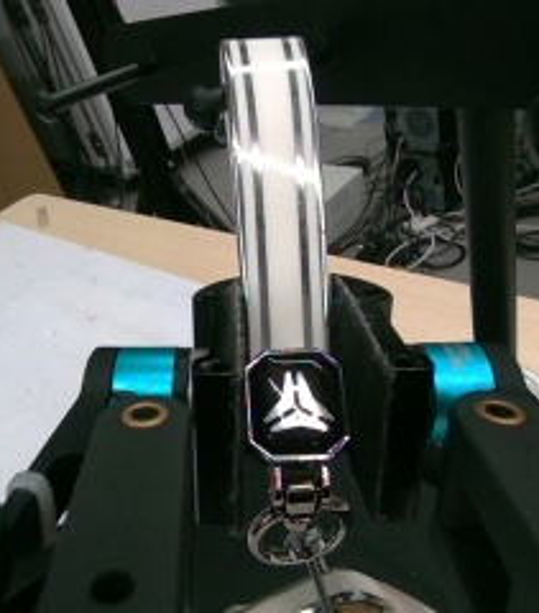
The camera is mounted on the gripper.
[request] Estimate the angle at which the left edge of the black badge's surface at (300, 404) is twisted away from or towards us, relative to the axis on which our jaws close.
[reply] 1° towards
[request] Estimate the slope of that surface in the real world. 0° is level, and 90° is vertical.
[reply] 32°
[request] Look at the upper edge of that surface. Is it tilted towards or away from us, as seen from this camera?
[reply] away
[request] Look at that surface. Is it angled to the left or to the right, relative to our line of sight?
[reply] right
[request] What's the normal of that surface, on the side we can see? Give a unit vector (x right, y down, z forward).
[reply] [0.08, -0.41, -0.91]
